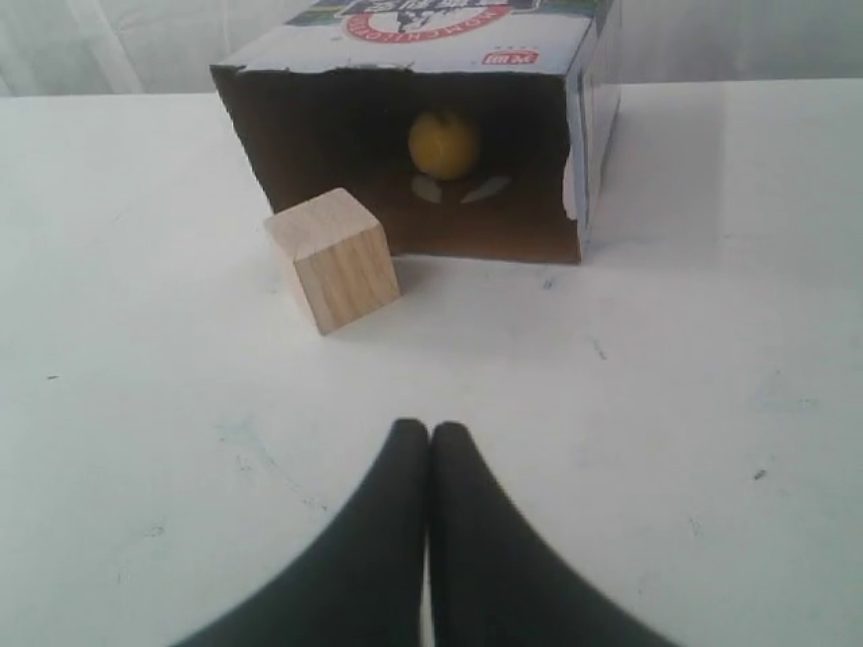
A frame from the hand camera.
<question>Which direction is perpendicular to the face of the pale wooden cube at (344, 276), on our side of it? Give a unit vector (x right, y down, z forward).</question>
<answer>(0.50, 0.51, -0.69)</answer>
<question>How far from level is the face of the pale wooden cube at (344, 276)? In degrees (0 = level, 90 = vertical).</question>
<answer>90°</answer>
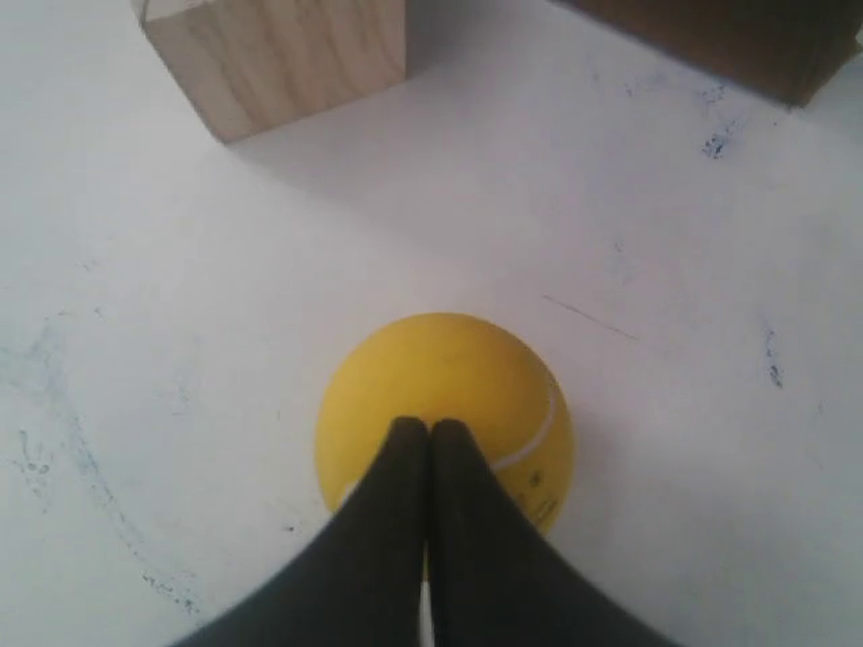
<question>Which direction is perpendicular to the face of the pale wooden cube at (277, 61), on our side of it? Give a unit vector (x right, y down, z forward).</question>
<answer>(0.39, 0.91, -0.13)</answer>
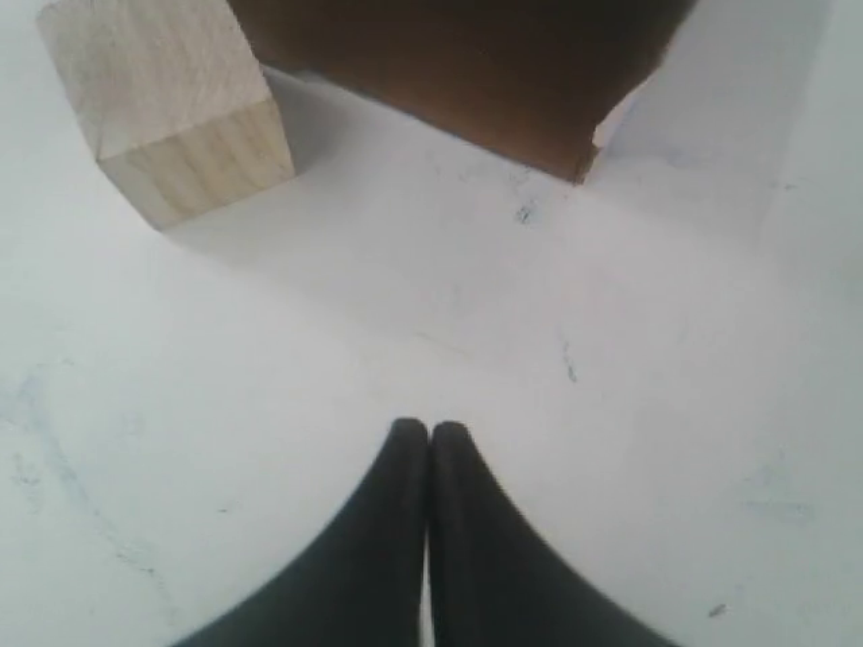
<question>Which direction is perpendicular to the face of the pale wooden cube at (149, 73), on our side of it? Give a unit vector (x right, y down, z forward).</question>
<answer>(0.09, -0.22, -0.97)</answer>
